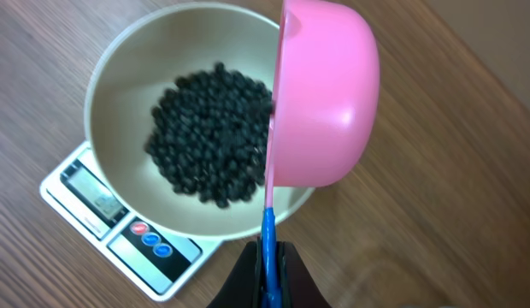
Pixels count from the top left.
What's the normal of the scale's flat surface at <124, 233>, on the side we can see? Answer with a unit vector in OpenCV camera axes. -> x=0.10, y=-0.07, z=-0.99
